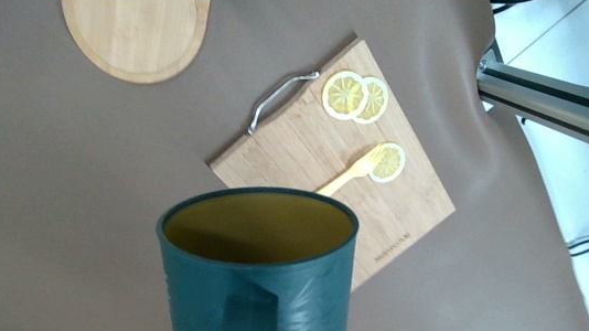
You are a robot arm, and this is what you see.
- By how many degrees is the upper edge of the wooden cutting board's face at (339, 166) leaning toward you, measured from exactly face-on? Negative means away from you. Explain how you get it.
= Normal (right, down, forward): (0.33, 0.39, -0.86)
Result: 26
